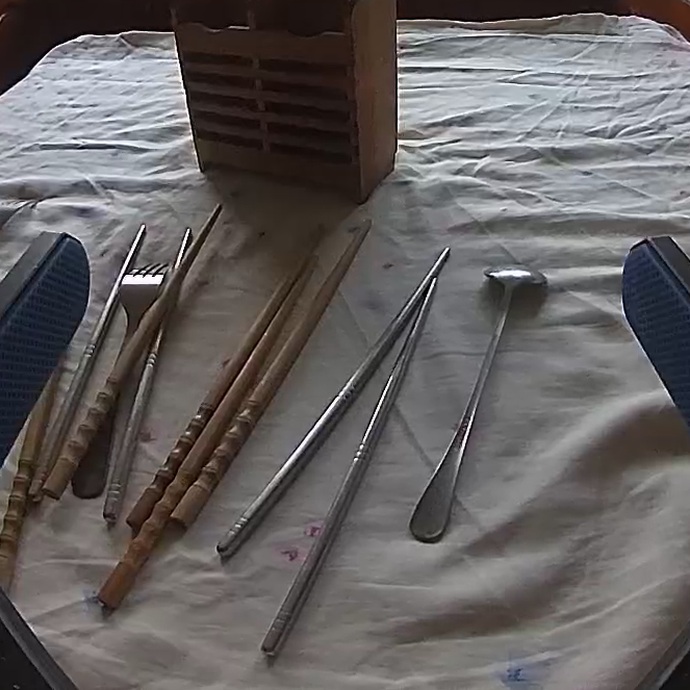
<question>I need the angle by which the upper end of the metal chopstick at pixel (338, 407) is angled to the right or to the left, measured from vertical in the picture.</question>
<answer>37 degrees right.</answer>
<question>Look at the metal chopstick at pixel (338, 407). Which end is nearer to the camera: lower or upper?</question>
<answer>Lower.</answer>
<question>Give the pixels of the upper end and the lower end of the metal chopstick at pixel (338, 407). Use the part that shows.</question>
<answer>(449, 248) and (217, 555)</answer>
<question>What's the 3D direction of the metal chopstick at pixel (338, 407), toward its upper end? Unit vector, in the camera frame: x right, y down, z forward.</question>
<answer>(0.47, -0.62, 0.63)</answer>
